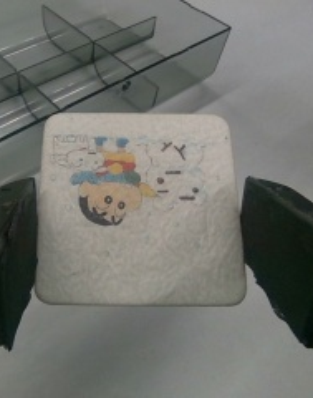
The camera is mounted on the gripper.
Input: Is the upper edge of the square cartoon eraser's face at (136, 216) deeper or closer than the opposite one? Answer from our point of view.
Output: Deeper
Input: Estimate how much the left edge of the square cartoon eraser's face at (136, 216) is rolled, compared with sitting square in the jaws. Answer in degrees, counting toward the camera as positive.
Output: 0
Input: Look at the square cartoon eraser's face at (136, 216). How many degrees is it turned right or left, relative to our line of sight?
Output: 5° right
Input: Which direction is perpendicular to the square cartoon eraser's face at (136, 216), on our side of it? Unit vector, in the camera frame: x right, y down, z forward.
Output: x=0.14, y=-0.30, z=-0.95
